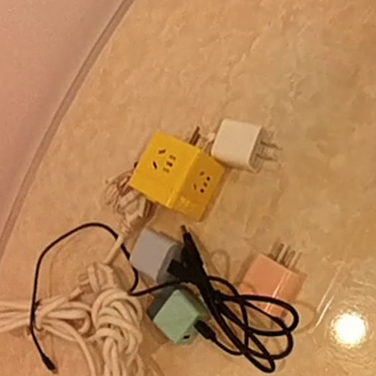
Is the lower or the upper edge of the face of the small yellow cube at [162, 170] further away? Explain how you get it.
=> Normal (right, down, forward): (-0.47, -0.29, -0.83)
Result: upper
